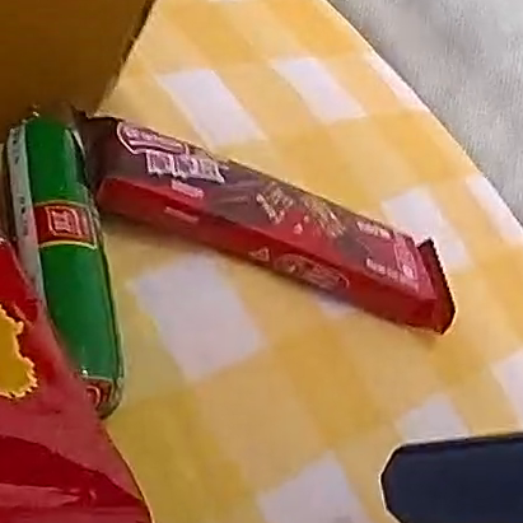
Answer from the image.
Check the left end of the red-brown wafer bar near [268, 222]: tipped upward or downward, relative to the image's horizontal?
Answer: Up.
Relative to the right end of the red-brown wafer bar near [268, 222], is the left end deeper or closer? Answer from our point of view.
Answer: Closer.
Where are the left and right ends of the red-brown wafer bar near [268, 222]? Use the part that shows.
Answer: [72, 150] and [456, 308]
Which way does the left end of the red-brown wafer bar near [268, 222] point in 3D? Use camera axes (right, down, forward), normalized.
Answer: x=-0.85, y=-0.29, z=-0.43
